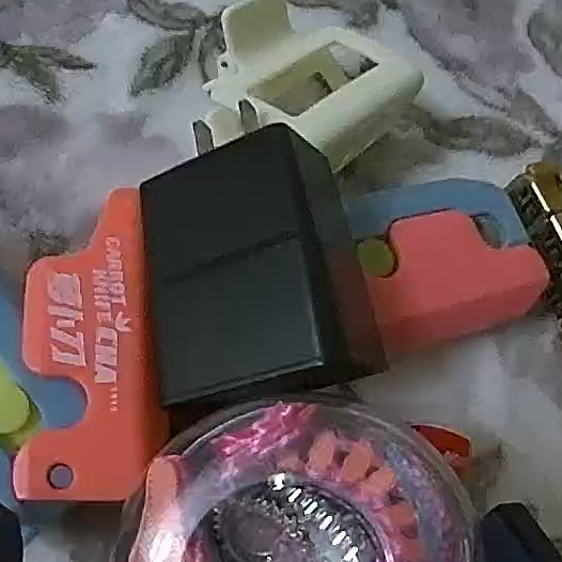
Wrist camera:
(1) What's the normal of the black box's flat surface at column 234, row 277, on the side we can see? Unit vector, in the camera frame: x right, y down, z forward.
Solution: (-0.45, -0.25, -0.86)
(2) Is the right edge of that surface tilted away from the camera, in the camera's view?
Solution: No
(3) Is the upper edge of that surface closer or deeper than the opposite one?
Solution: Deeper
